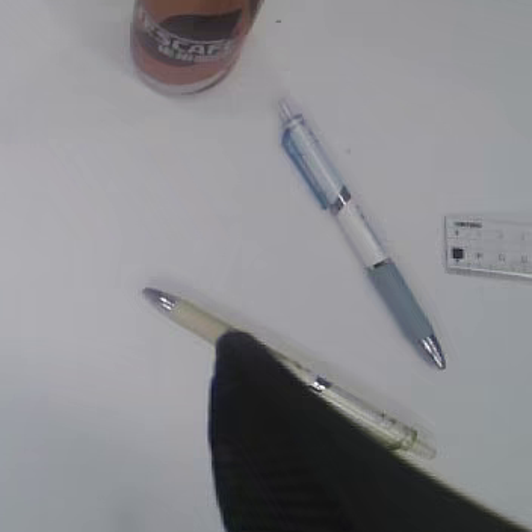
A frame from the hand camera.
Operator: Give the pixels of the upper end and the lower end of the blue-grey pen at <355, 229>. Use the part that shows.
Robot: <275, 104> and <444, 367>
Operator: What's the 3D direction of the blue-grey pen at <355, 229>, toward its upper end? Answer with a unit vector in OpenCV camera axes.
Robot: x=-0.49, y=-0.87, z=0.01
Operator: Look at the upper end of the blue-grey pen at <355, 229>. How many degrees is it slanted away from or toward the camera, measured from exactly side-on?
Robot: 0°.
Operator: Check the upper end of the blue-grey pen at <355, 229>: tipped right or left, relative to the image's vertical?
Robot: Left.
